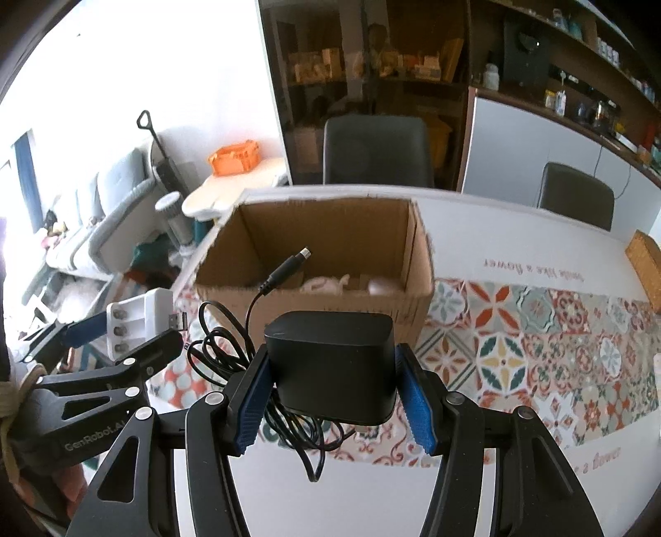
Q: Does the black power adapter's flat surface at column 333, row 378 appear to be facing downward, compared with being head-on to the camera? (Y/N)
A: Y
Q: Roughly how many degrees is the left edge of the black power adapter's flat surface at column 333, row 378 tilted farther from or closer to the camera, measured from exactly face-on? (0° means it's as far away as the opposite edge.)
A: 18° farther from the camera
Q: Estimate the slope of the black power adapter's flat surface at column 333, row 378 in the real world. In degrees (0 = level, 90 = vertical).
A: 52°
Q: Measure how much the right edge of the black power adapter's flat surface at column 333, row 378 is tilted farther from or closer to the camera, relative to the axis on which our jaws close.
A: 15° closer to the camera
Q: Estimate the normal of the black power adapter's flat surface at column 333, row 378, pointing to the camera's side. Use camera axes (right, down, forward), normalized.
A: x=-0.28, y=0.13, z=-0.95
